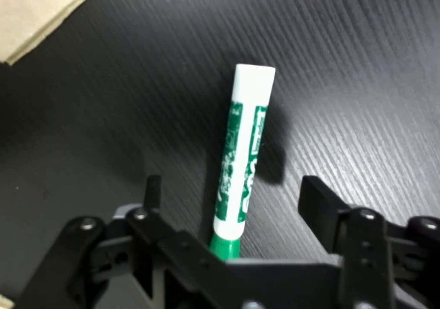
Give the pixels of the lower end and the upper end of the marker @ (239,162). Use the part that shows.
(223,260) and (255,65)

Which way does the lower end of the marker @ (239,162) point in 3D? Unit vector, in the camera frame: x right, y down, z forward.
(-0.13, 0.94, 0.30)

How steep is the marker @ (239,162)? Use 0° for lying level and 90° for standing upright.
1°

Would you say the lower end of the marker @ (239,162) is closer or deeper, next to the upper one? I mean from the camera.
Deeper

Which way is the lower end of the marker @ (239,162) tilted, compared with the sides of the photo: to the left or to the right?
Left

